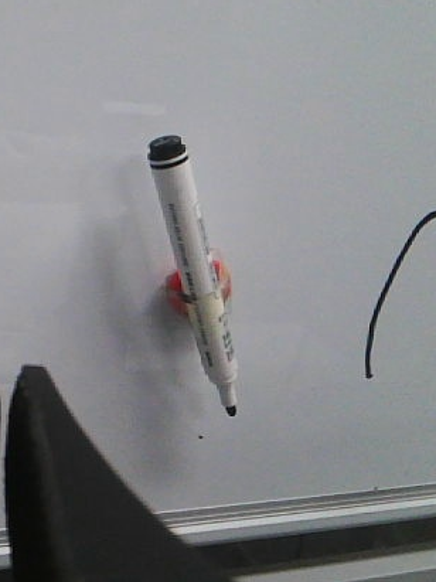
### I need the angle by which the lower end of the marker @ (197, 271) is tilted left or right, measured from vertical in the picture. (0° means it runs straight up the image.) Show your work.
Ends: lower (232, 415); upper (164, 136)
Result: 14 deg right

